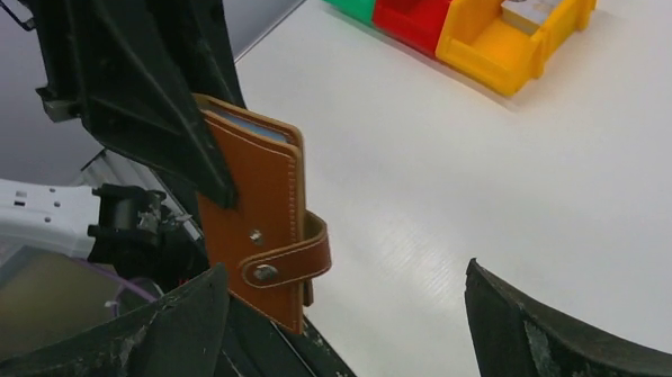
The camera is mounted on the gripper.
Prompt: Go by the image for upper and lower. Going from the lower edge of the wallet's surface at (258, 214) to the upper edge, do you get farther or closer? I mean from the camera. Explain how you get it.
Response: Normal (right, down, forward): (-0.62, 0.33, -0.71)
Result: Closer.

